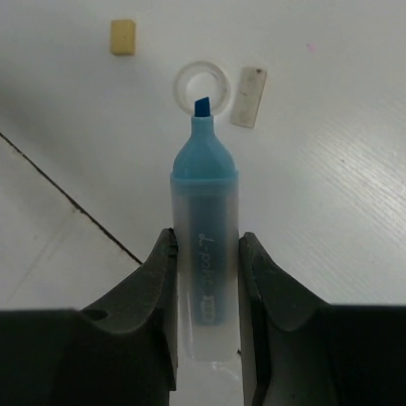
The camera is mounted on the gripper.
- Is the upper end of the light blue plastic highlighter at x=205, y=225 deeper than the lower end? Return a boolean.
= False
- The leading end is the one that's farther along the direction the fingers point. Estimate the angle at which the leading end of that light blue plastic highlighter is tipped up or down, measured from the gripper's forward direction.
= 60° up.
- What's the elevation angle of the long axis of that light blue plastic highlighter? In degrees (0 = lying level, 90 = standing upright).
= 18°.
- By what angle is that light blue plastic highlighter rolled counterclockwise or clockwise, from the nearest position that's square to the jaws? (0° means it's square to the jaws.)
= 2° counterclockwise.
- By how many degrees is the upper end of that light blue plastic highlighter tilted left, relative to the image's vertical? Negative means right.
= 3
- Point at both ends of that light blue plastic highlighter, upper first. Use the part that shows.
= x=199, y=98 and x=213, y=361
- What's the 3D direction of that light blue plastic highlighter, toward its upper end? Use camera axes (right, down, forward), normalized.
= (-0.05, -0.93, -0.37)
